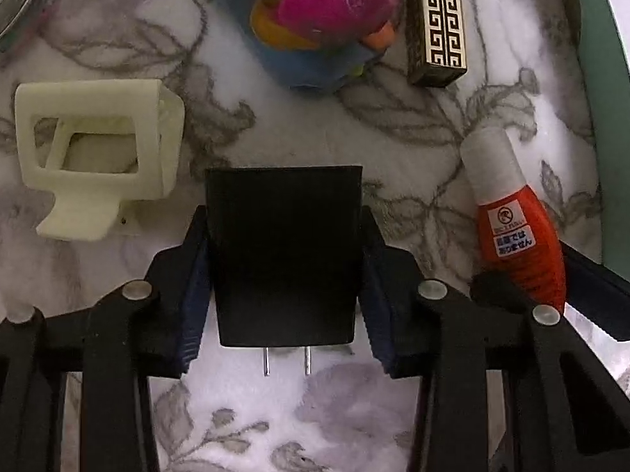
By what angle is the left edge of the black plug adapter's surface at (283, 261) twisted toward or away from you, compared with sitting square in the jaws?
away from me by 3°

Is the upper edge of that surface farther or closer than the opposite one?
closer

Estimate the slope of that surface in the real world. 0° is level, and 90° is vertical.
10°

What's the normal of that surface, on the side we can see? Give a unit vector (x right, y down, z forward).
[0.05, 0.26, -0.96]

